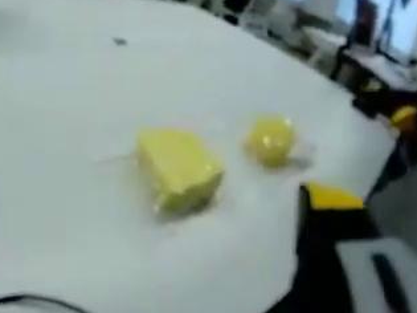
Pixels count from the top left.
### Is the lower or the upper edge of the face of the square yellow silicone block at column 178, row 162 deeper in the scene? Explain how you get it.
Normal (right, down, forward): [0.35, -0.70, -0.62]
Result: Upper.

